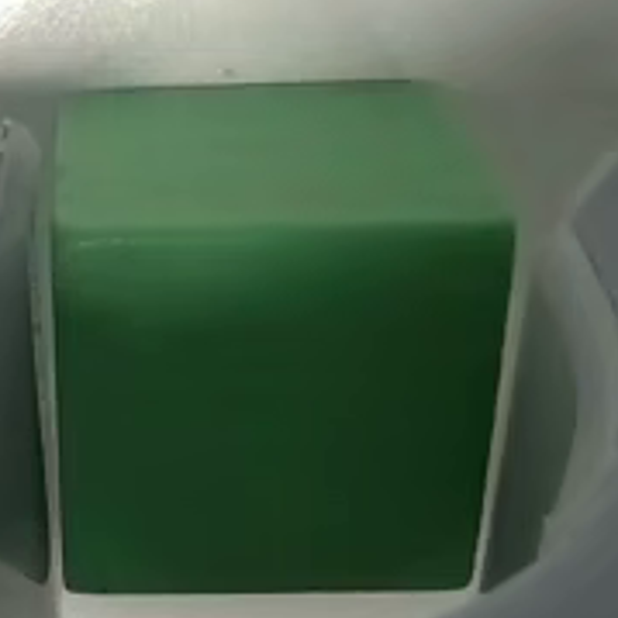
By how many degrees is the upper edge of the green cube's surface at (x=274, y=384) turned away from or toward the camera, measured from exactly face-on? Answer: 29° toward
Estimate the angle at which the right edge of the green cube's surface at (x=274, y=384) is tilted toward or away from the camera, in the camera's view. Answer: 9° away
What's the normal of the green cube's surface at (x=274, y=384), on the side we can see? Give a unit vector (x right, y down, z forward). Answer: (0.16, 0.44, -0.89)
